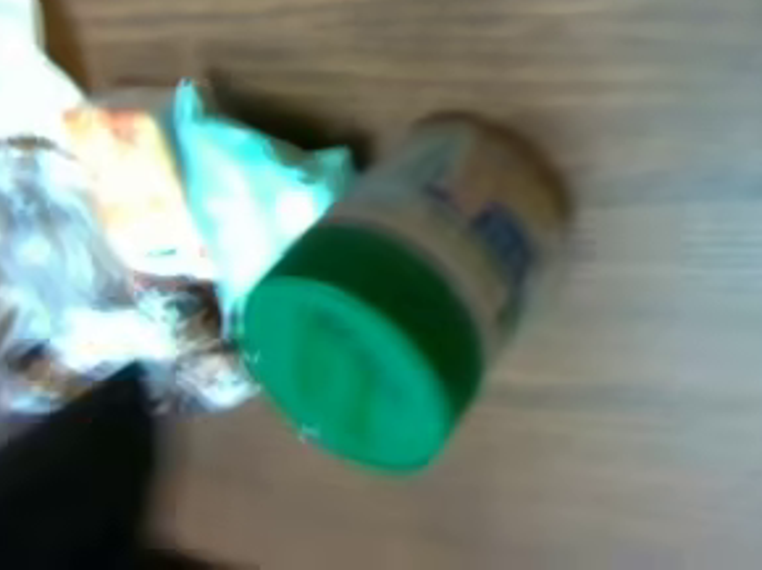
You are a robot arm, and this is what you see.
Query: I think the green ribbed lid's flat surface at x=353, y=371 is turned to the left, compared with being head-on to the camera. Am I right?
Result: yes
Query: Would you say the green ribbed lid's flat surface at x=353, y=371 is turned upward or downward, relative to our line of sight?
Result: down
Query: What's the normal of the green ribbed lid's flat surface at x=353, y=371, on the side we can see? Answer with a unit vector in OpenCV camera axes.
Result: (-0.53, 0.59, -0.62)
